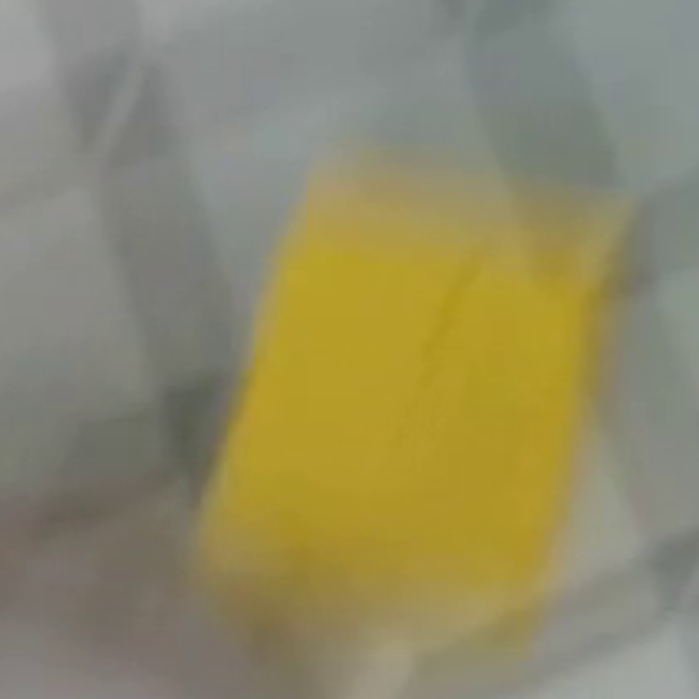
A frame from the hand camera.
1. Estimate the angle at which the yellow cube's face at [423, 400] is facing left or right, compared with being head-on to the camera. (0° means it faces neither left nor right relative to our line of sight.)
left by 7 degrees
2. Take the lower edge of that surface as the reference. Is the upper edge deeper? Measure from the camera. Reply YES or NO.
YES
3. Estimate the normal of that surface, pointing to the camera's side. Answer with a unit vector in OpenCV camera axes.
(-0.15, -0.24, -0.96)
